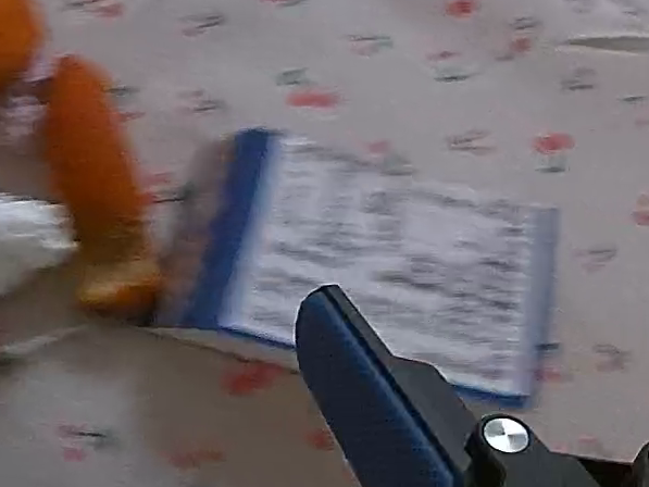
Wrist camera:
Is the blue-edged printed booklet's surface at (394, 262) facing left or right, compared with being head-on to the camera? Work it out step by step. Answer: Normal (right, down, forward): x=0.21, y=-0.35, z=-0.91
Result: right
